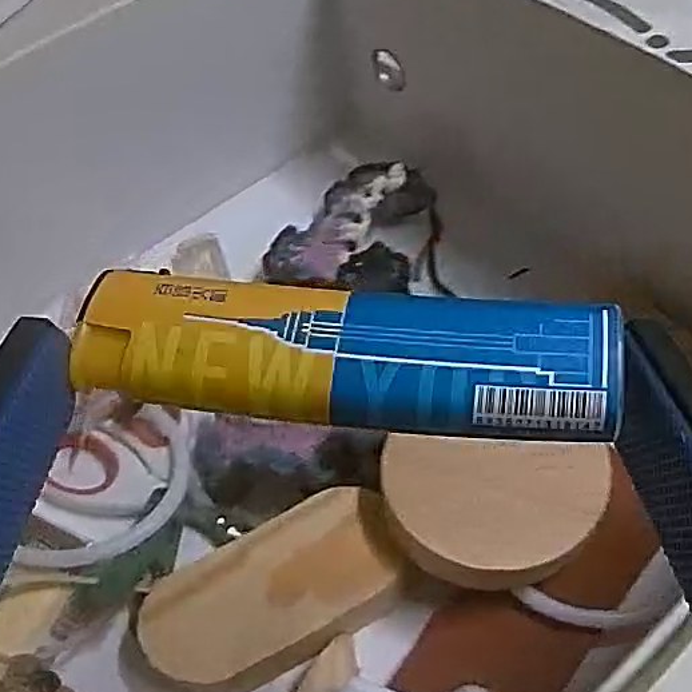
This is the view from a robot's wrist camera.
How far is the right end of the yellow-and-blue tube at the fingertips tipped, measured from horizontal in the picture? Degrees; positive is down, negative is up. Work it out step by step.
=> Ends: right (623,387); left (76,311)
Result: 8
